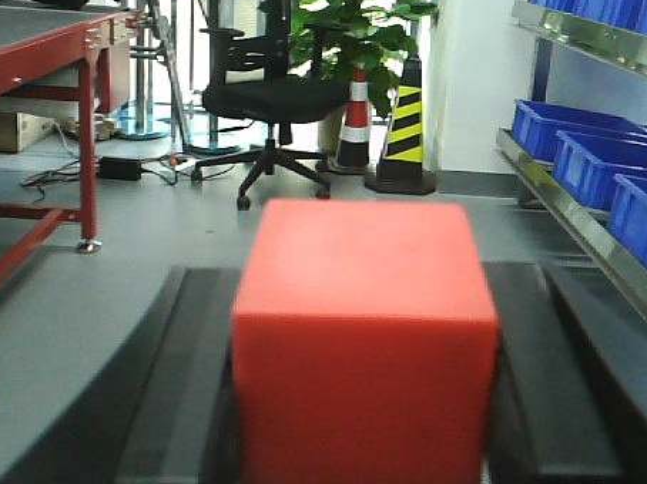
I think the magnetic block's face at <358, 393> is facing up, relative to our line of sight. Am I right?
No.

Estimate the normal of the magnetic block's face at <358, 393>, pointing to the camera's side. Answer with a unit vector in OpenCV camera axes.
[0.00, 0.48, -0.88]

